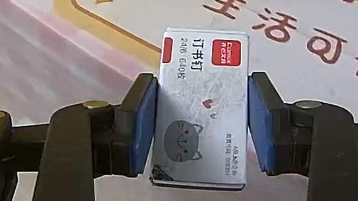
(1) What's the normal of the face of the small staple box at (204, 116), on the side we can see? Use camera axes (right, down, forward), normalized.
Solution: (-0.01, -0.32, -0.95)
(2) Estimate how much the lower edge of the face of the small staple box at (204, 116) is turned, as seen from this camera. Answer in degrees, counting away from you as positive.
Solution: -17
